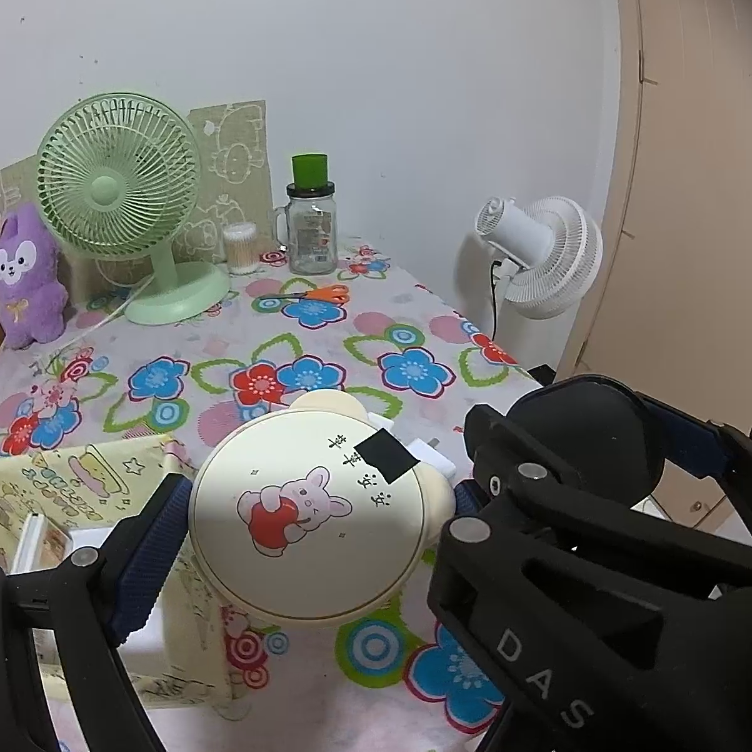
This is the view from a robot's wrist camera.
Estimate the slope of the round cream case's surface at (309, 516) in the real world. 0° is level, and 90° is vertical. 11°
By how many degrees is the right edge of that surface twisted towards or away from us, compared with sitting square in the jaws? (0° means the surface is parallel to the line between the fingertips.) 0°
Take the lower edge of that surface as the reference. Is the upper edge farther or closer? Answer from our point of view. farther
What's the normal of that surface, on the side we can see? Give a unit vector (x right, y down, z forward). x=0.12, y=-0.62, z=-0.78
